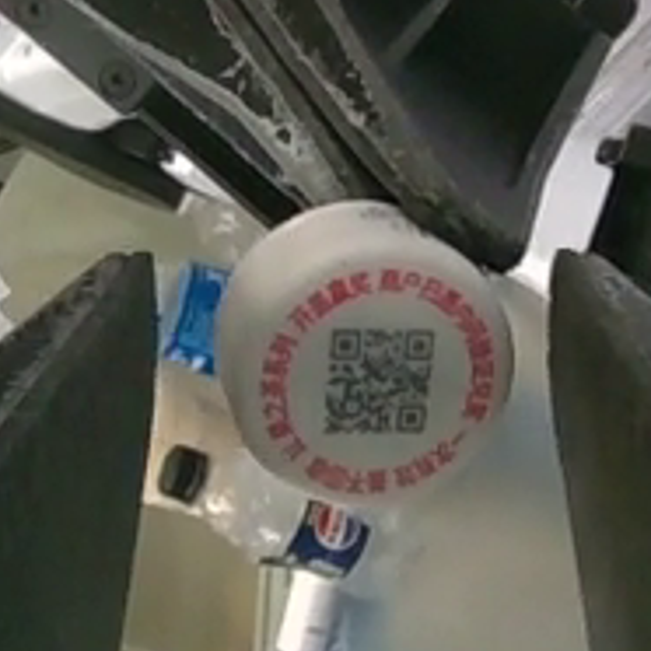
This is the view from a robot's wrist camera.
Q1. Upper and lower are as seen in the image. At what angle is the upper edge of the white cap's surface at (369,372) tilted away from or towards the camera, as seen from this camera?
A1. Towards by 27°

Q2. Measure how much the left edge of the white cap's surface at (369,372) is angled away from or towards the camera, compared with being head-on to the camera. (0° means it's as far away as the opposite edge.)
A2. Towards by 13°

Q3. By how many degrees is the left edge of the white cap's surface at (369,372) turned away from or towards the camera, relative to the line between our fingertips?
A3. Towards by 12°

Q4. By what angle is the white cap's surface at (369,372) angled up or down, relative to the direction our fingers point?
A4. Up by 34°

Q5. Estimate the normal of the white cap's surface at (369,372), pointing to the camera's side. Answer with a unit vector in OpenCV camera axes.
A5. x=0.18, y=0.41, z=-0.89

